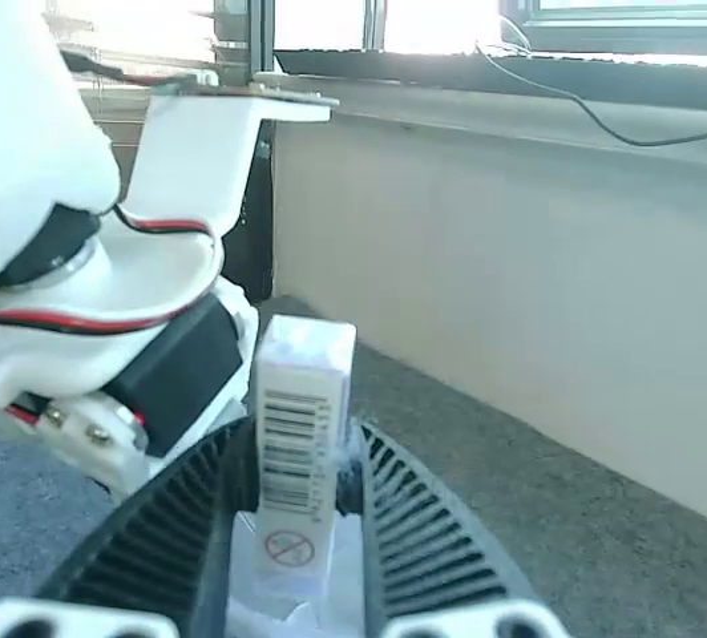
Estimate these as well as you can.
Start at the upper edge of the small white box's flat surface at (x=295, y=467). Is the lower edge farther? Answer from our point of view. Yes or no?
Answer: yes
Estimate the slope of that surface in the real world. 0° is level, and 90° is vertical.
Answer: 86 degrees
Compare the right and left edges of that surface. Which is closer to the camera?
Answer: right
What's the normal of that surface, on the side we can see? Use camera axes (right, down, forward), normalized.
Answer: [-0.12, 0.45, -0.88]
